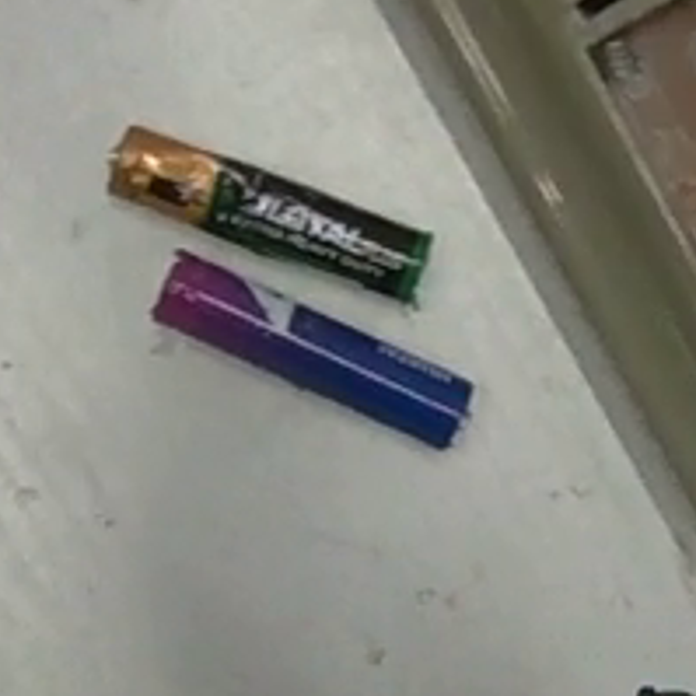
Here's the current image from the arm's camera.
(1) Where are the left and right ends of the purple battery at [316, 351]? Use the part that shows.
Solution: [165, 282] and [466, 419]
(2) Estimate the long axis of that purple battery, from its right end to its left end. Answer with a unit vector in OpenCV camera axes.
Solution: (-0.91, -0.41, -0.05)
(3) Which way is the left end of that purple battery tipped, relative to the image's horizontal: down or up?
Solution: Up.
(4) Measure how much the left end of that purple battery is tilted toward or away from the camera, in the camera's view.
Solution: 2° toward.
